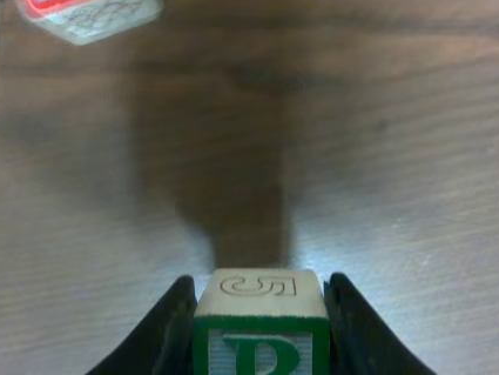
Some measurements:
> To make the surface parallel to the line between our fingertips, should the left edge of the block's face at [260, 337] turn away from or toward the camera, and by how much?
Turn it 5° toward the camera
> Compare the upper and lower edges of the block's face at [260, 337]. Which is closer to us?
The upper edge
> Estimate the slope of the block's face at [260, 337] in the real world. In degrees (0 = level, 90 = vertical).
8°
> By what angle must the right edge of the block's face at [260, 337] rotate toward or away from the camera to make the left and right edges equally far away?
Turn it 5° away from the camera
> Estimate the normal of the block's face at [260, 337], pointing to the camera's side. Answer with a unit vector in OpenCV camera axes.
x=-0.10, y=0.12, z=-0.99
